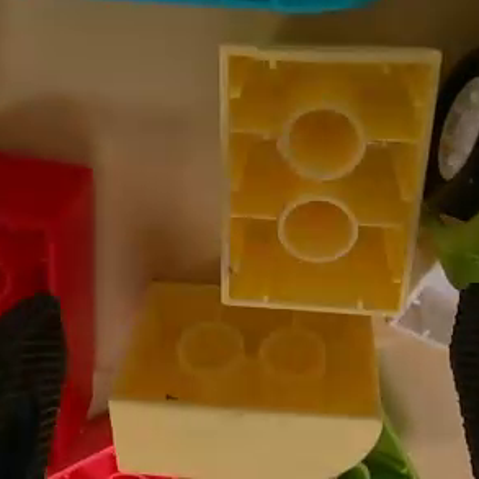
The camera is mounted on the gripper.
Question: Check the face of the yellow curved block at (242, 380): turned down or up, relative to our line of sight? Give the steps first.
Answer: Normal (right, down, forward): x=-0.01, y=-0.74, z=-0.67
Result: up

